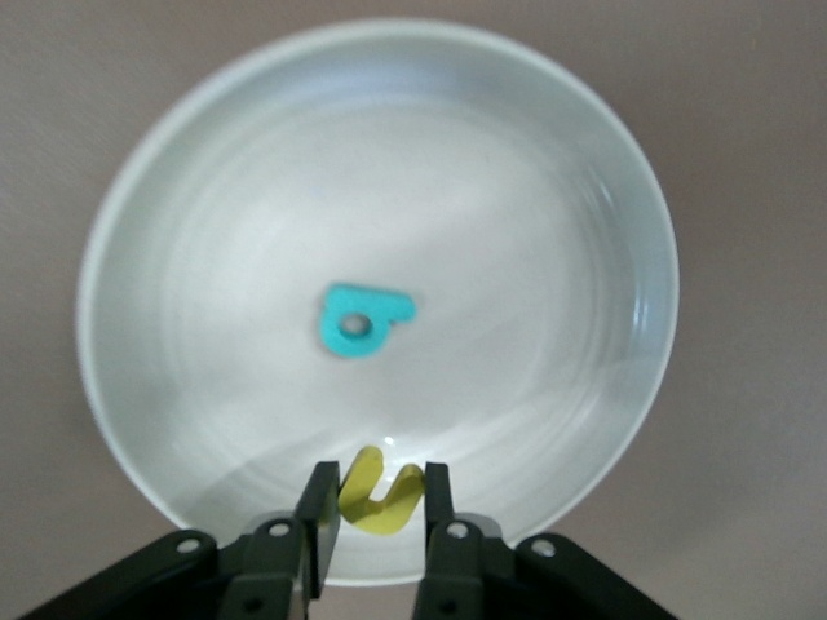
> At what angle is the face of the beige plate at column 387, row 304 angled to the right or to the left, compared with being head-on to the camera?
right by 8 deg
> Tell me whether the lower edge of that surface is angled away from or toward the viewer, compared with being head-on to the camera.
away
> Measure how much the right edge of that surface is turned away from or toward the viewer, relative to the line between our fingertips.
away by 11 deg
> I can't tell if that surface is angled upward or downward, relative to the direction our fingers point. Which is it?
down
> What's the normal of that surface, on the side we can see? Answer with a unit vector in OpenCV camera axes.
(0.19, 0.33, -0.93)
